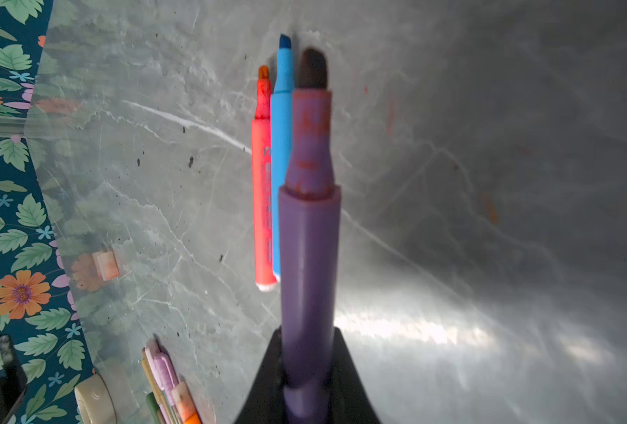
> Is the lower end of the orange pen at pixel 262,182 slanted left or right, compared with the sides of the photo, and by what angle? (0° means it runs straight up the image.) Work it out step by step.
Ends: lower 263,291; upper 261,65
Result: 0°.
